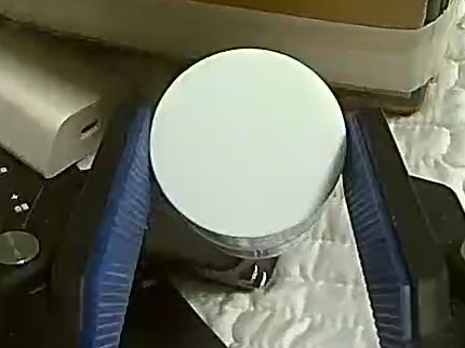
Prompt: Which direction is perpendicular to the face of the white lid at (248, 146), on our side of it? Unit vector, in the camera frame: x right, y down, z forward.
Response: [-0.12, -0.28, -0.95]

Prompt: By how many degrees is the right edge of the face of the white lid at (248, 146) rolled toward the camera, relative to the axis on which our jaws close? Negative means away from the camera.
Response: 6

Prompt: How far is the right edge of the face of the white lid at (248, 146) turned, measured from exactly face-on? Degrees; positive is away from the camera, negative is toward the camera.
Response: -6

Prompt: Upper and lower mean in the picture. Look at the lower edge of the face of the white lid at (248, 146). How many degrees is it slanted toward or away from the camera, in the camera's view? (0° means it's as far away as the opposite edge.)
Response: toward by 19°

